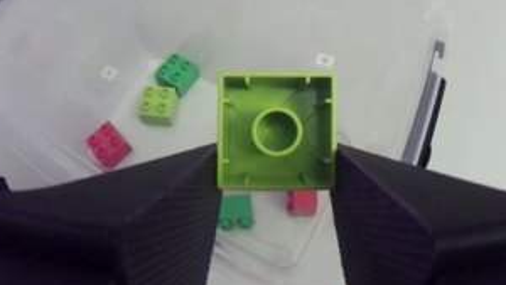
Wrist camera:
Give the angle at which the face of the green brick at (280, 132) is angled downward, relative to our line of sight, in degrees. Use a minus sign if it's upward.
-7
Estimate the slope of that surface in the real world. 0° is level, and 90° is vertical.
17°
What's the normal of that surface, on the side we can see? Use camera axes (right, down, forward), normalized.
x=-0.03, y=-0.09, z=-1.00
